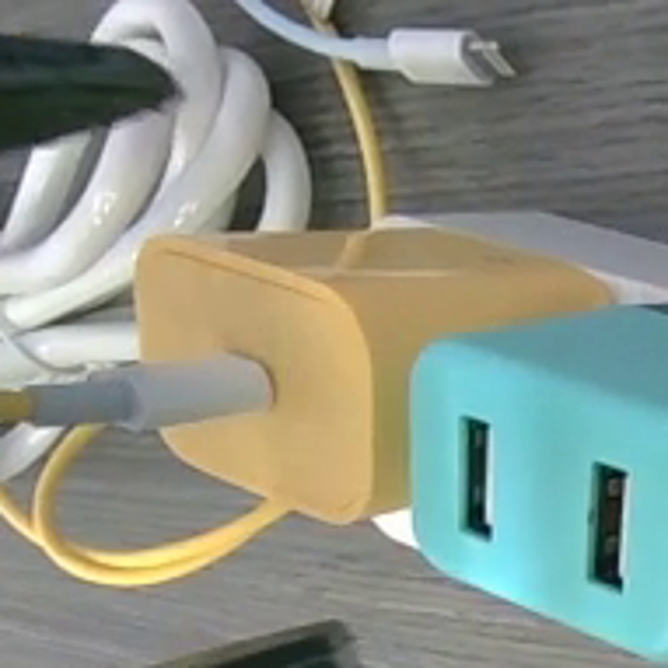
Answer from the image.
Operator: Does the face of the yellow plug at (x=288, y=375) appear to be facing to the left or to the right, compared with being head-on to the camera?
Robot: Left.
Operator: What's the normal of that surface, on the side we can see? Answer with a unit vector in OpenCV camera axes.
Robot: (-0.75, 0.07, -0.66)
